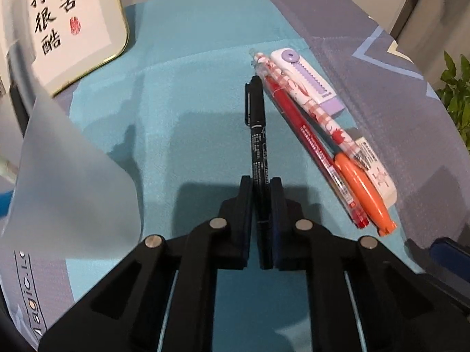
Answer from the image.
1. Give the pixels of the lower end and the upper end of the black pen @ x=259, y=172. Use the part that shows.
x=268, y=268 and x=252, y=75
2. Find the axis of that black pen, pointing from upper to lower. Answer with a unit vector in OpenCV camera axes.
(0.03, 0.96, -0.29)
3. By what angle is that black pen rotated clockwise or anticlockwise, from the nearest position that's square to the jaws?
anticlockwise by 7°
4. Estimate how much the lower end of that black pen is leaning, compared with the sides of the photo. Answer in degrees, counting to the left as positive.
-5
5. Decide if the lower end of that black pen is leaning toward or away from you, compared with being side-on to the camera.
toward
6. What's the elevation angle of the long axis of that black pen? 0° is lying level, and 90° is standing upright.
1°
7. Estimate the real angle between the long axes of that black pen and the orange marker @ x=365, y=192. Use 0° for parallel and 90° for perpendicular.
28°
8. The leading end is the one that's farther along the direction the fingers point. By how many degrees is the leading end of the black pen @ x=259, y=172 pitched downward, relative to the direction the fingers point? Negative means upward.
-46
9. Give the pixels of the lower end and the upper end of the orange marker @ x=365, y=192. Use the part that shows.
x=391, y=232 and x=338, y=153
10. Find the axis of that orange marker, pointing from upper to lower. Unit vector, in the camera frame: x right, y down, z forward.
(0.49, 0.84, -0.23)
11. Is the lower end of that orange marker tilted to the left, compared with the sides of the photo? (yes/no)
no
